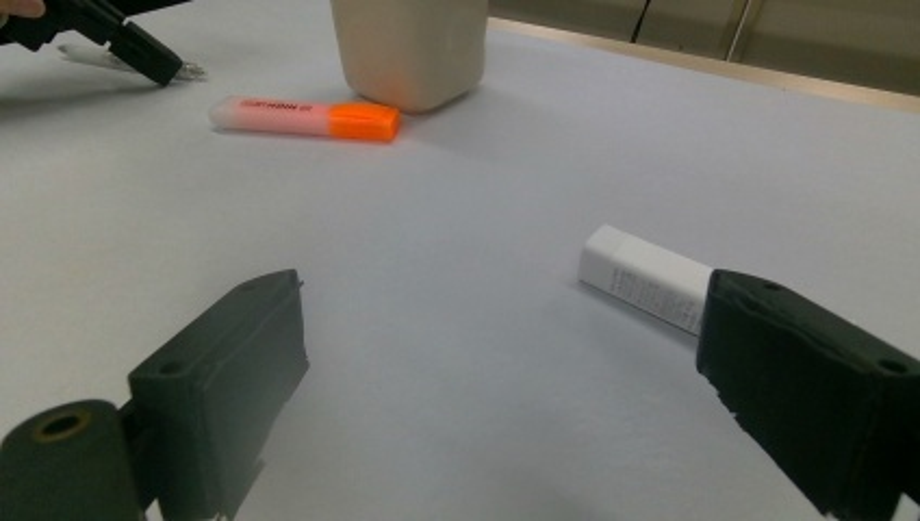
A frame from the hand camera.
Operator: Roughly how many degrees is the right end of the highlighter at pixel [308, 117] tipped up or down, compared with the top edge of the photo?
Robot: 4 degrees down
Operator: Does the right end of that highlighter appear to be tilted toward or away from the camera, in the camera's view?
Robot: toward
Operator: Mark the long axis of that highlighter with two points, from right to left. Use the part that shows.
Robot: [398, 124] and [209, 111]
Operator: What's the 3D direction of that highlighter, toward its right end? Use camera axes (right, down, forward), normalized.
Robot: x=0.99, y=0.10, z=-0.10
